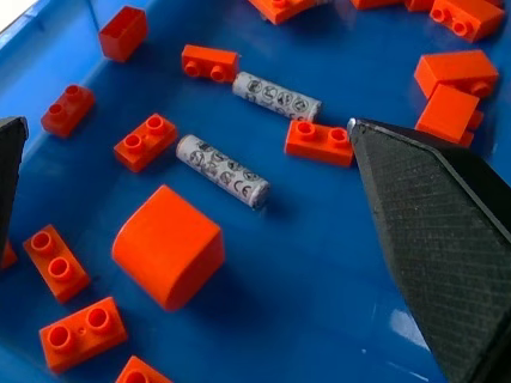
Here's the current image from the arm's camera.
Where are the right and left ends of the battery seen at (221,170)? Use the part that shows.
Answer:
(266,200) and (179,141)
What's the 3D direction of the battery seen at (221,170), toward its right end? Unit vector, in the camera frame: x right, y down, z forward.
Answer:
[0.80, 0.53, -0.28]
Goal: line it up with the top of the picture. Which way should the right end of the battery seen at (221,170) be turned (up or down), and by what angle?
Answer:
Turn it 34 degrees up.
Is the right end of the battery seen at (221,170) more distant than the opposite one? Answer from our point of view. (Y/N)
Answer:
N
